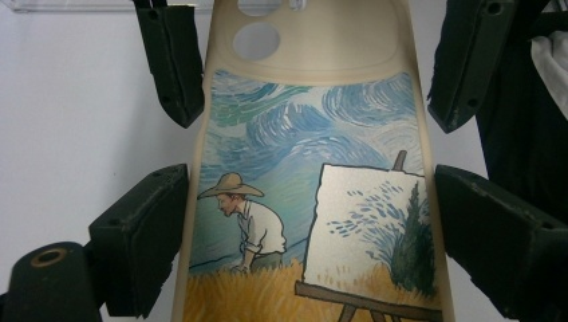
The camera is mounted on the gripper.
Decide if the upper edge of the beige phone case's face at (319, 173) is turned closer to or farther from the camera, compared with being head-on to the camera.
farther
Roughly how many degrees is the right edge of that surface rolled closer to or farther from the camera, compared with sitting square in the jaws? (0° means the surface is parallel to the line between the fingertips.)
0 deg
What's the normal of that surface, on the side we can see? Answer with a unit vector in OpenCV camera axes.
[-0.01, -0.31, -0.95]
